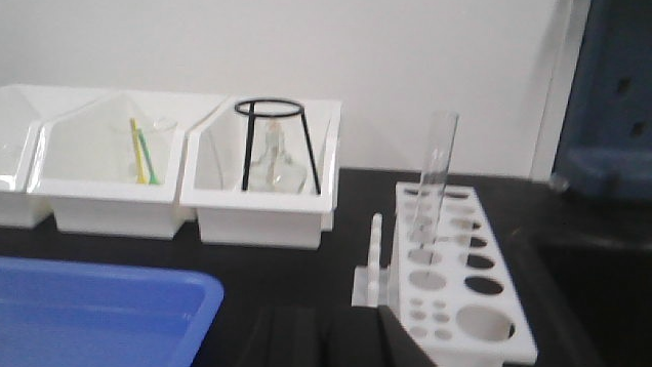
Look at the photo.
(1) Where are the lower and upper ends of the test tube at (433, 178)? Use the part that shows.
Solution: (420, 244) and (447, 111)
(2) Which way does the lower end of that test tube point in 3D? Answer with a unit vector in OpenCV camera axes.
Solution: x=-0.08, y=0.90, z=0.44
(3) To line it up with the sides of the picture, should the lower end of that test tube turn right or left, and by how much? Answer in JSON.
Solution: {"turn": "right", "degrees": 11}
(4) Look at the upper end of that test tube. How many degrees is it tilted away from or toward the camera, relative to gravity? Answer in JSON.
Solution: {"direction": "toward", "degrees": 4}
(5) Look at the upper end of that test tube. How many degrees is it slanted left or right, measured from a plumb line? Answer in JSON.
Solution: {"direction": "right", "degrees": 4}
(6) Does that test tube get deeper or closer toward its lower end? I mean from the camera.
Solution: Deeper
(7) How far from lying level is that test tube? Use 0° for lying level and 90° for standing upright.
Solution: 85 degrees
